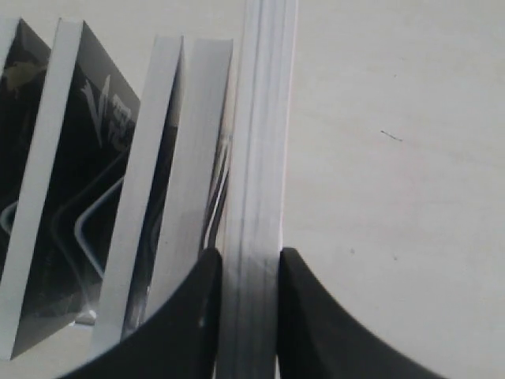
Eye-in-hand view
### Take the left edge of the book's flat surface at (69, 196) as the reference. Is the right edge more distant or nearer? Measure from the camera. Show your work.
Normal (right, down, forward): [0.99, 0.13, 0.05]
Result: more distant

